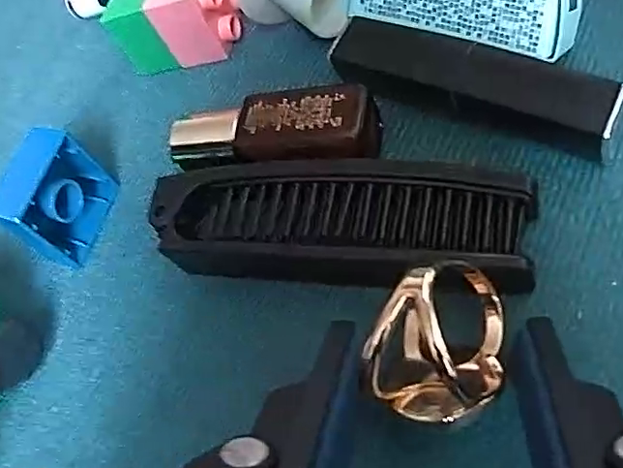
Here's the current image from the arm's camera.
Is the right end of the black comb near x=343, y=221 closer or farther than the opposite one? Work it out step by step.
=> Ends: right x=537, y=212; left x=150, y=228
Axis, left to right (right, down, forward): x=0.92, y=-0.03, z=-0.38
Result: Closer
